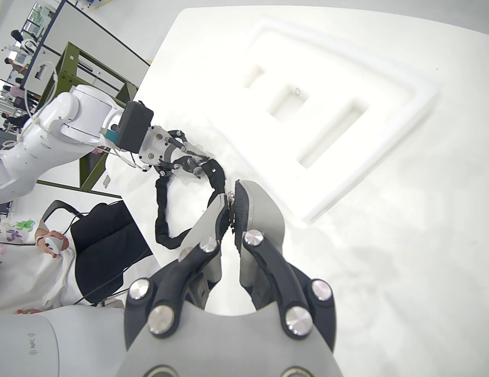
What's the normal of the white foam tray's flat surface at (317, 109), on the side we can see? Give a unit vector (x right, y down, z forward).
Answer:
[-0.49, -0.21, -0.85]
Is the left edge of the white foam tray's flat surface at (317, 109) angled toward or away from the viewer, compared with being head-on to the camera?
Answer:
Away
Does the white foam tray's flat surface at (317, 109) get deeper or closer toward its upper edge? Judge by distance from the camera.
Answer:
Deeper
